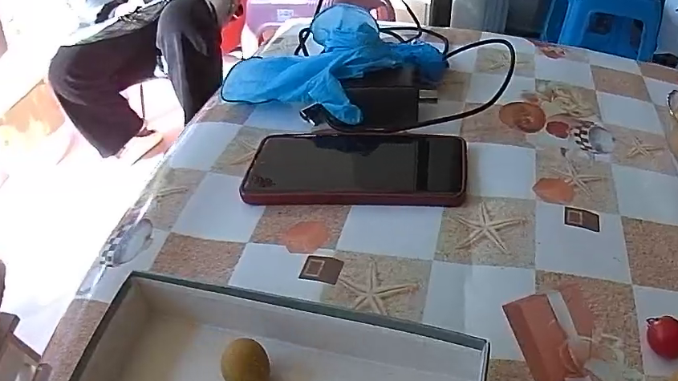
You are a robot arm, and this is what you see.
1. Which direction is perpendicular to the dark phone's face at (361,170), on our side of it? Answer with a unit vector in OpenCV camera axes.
x=-0.10, y=-0.75, z=-0.65
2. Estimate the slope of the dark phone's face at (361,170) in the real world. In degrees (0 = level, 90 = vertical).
1 deg.
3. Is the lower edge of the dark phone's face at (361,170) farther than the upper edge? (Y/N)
N
